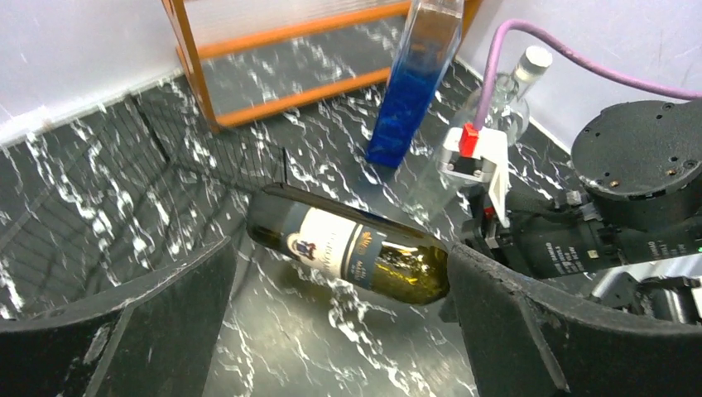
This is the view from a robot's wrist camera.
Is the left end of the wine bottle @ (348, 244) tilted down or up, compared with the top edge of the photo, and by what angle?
up by 20°
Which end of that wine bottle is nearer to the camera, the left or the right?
the right end
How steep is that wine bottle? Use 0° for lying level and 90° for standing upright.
11°
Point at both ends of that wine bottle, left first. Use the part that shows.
(248, 207) and (450, 282)
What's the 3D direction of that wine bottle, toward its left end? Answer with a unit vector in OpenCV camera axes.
(-0.92, -0.31, 0.23)
